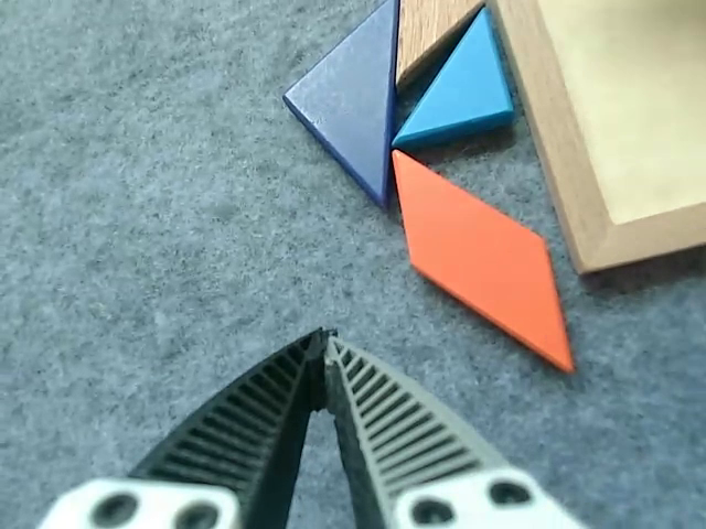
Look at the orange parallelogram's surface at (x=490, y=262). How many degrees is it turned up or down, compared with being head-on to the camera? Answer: 8° up
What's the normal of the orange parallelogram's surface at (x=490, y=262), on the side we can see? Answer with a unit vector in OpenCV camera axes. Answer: x=-0.24, y=-0.13, z=-0.96
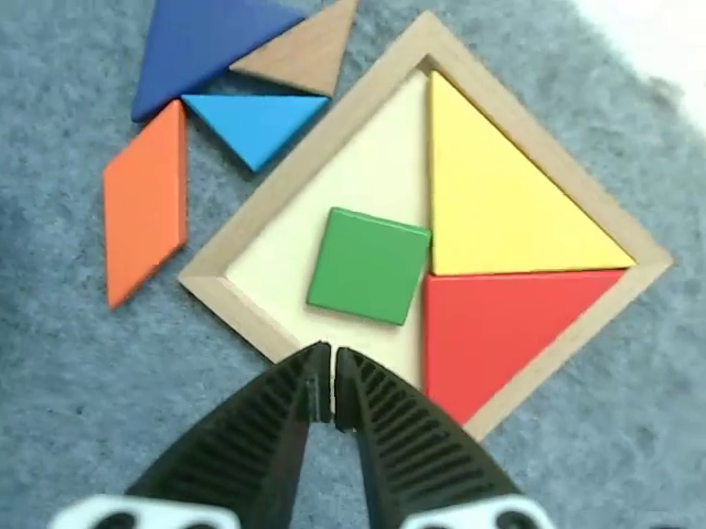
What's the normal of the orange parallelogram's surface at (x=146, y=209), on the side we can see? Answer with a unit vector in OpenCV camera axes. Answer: x=-0.02, y=0.15, z=-0.99
